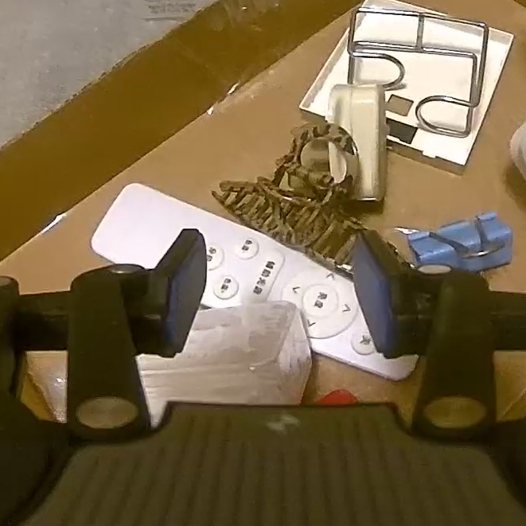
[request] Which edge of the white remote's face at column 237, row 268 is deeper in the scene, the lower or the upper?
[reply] Upper.
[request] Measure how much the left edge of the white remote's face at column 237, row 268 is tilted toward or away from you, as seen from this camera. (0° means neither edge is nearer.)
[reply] 7° away.
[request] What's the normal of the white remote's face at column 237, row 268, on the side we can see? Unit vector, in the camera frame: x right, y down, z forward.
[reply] x=-0.08, y=-0.39, z=-0.92
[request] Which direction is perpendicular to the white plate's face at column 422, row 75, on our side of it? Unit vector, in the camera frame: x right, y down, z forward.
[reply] x=-0.20, y=-0.35, z=-0.92
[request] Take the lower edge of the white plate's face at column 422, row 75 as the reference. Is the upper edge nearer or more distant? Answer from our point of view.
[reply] More distant.
